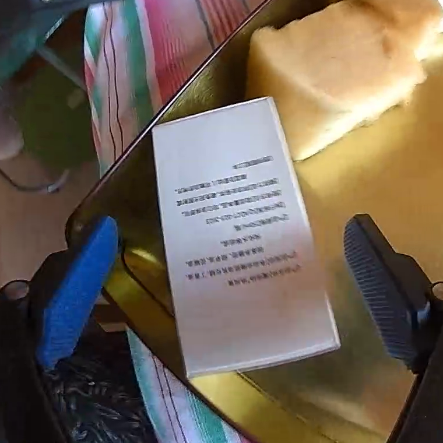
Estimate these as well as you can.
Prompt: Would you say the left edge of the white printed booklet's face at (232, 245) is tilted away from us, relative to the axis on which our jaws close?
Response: Yep

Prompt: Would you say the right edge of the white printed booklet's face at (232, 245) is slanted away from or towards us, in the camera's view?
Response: Towards

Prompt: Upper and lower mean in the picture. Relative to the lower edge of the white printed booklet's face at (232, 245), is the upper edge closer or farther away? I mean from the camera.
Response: Farther away

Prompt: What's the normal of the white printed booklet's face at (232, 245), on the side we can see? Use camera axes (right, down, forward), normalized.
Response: (-0.18, -0.26, -0.95)

